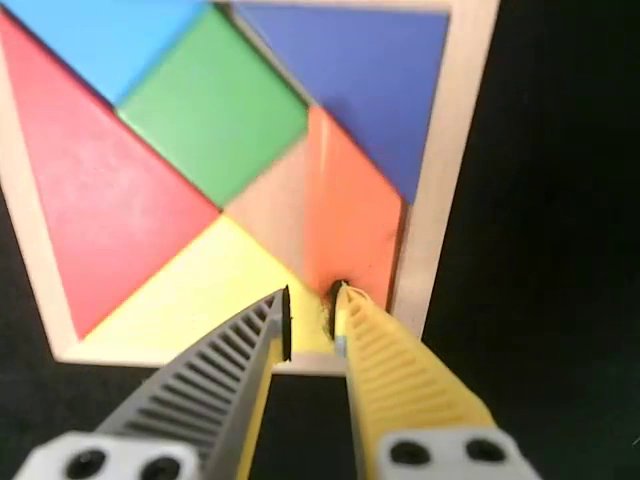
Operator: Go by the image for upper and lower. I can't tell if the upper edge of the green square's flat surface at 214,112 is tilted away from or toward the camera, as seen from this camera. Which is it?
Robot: toward
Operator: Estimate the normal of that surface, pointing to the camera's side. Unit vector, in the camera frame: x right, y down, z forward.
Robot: (-0.01, 0.46, -0.89)
